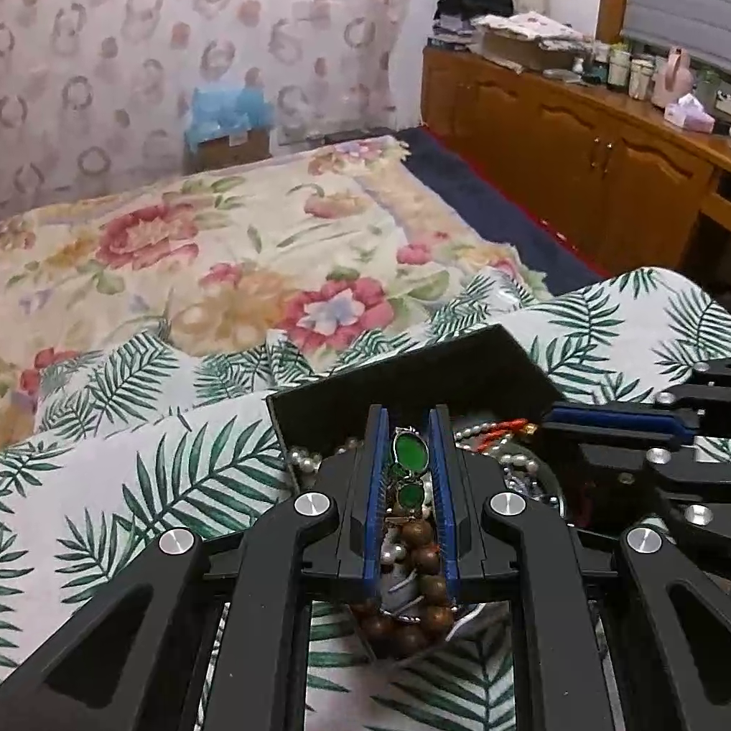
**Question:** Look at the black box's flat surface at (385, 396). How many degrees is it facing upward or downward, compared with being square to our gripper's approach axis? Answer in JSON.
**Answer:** {"direction": "down", "degrees": 14}

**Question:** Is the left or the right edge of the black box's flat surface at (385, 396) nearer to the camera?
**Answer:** Left

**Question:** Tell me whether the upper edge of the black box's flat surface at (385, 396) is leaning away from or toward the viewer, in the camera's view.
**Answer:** Toward

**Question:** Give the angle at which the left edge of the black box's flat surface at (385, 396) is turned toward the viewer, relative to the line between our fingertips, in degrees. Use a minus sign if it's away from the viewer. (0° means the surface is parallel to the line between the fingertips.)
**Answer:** 25

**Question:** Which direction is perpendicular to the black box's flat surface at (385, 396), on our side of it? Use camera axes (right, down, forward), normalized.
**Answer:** x=0.35, y=0.55, z=-0.76

